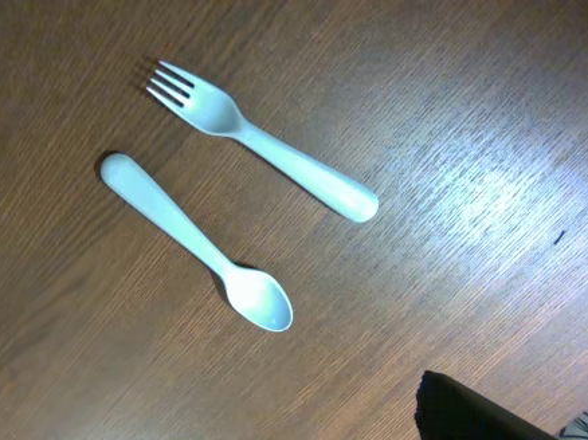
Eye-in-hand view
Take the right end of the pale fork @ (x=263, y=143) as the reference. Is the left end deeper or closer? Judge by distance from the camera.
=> Closer
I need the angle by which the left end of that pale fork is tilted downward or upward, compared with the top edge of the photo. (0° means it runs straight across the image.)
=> 32° upward
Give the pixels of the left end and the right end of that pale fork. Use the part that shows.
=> (x=152, y=74) and (x=374, y=214)
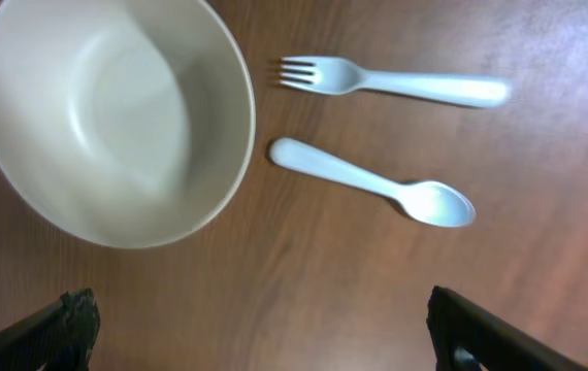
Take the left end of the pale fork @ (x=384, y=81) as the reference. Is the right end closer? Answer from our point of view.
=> No
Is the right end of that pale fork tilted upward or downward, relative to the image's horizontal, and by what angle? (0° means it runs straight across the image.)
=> 6° downward
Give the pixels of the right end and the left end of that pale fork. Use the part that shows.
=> (x=509, y=95) and (x=280, y=70)
